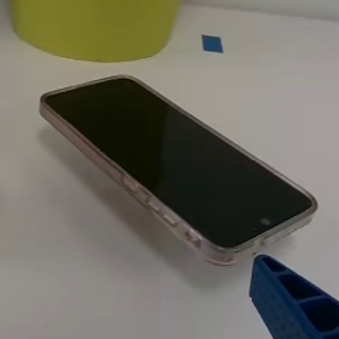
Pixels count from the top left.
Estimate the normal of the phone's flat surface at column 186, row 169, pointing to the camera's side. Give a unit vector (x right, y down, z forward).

[0.19, -0.79, -0.58]

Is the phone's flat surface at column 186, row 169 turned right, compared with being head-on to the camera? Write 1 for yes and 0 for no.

1

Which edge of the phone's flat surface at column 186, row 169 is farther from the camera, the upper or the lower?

the upper edge

